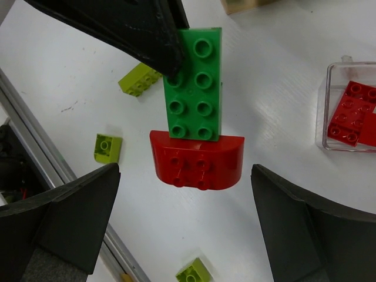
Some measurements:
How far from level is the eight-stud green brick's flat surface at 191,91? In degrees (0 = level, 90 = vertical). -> 33°
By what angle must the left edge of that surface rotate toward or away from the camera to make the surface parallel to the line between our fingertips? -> turn it 9° toward the camera
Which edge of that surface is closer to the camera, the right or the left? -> the right edge
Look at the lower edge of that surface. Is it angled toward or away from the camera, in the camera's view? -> away from the camera
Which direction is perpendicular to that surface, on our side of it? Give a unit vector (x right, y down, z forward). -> (-0.18, 0.50, -0.84)
